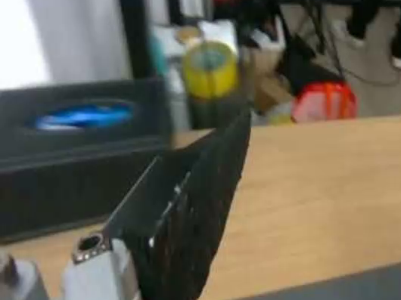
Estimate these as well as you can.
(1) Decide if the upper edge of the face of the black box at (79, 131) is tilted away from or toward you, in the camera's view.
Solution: Away from me
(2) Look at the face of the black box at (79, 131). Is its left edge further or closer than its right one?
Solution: Further
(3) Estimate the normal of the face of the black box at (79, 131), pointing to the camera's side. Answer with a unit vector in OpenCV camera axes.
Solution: (-0.11, -0.79, -0.60)
